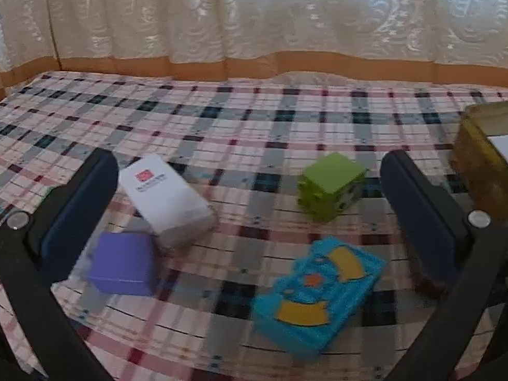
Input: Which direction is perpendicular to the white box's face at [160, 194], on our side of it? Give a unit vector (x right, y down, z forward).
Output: [-0.08, -0.67, -0.74]
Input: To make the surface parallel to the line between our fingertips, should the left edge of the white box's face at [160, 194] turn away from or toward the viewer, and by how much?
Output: turn it toward the viewer by 6°
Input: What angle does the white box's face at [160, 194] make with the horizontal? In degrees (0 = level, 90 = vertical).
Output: 4°
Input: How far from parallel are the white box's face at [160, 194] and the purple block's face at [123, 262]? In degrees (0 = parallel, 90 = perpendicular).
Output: 4°
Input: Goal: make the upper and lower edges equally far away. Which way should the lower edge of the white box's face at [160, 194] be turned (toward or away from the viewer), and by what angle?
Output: turn it away from the viewer by 43°
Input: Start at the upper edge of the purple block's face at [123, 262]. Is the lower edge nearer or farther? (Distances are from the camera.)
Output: nearer
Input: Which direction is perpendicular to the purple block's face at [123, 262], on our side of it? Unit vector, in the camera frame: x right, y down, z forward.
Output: [-0.03, -0.69, -0.72]
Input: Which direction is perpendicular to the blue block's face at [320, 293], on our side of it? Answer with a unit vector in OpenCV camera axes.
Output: [-0.04, -0.72, -0.70]
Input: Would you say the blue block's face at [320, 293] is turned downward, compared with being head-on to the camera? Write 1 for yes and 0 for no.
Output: 0
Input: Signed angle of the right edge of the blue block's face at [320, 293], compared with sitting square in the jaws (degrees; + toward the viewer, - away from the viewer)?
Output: 4
